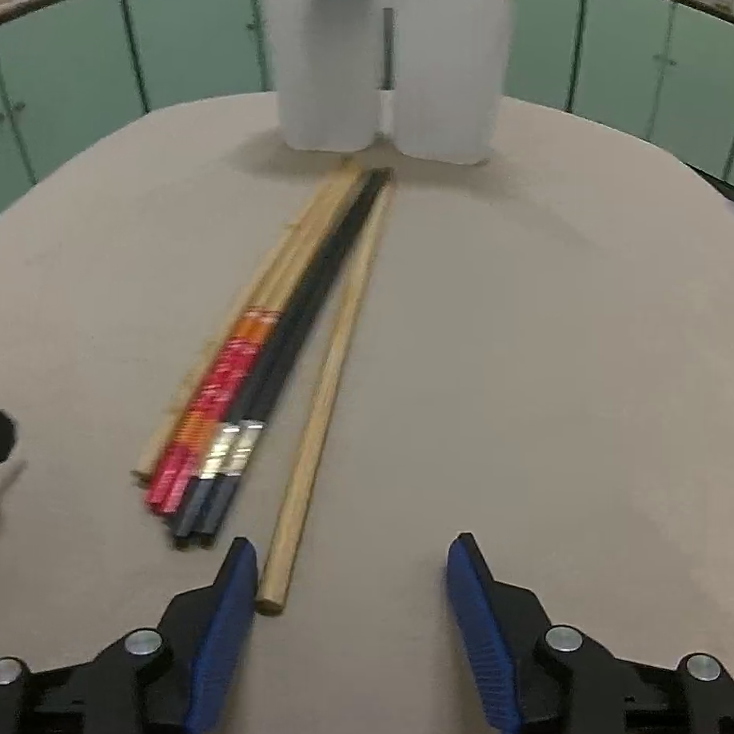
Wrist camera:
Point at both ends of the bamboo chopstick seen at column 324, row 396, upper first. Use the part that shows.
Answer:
column 387, row 181 and column 266, row 613
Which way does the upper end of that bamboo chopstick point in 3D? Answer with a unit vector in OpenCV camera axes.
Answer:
x=0.16, y=-0.71, z=0.68
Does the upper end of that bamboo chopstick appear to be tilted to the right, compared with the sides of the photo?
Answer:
Yes.
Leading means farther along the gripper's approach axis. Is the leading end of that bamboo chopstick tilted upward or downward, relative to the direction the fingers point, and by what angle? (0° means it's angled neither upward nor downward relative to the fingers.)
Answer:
Up by 38°.
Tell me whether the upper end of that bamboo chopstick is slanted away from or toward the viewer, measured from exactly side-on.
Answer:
Away.
